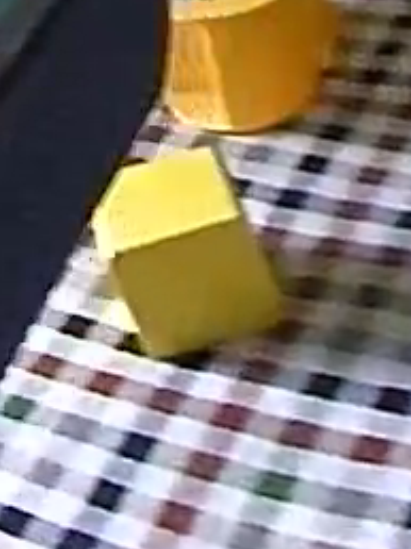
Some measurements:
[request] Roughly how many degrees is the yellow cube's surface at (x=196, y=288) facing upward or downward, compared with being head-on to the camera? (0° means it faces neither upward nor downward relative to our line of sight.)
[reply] 37° down.
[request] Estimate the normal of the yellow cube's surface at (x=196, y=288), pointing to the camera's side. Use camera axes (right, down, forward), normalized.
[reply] (0.16, 0.59, -0.79)
